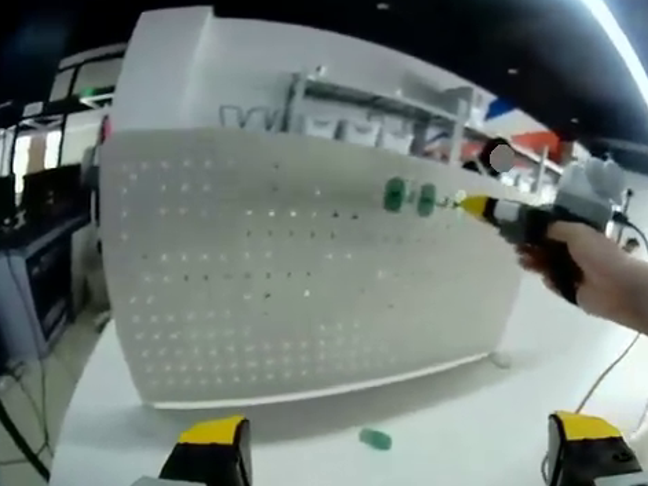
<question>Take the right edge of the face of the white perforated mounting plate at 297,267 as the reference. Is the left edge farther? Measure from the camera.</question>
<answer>nope</answer>
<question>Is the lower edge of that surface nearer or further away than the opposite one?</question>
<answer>further away</answer>
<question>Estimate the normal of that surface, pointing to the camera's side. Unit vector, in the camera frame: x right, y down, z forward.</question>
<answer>[0.28, 0.27, -0.92]</answer>
